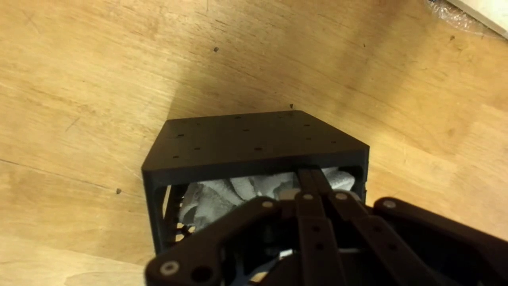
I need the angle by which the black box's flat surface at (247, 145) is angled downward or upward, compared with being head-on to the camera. 73° upward
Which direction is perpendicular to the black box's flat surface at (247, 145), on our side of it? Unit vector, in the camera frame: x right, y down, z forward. x=-0.04, y=-0.96, z=-0.29
